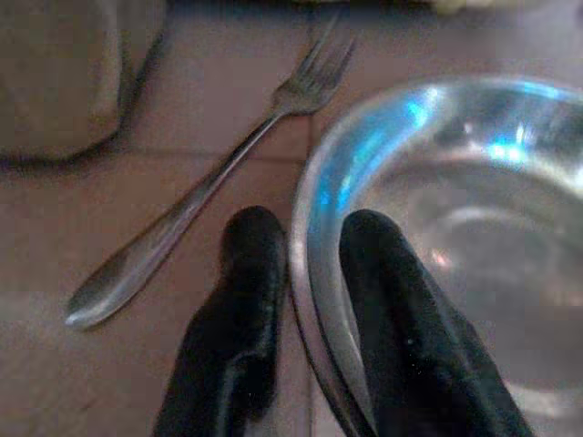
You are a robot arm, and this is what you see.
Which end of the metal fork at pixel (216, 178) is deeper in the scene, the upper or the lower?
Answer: The upper end
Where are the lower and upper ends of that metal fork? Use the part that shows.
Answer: (73, 329) and (352, 37)
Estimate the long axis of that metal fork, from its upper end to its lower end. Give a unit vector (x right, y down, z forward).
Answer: (-0.53, 0.71, -0.47)
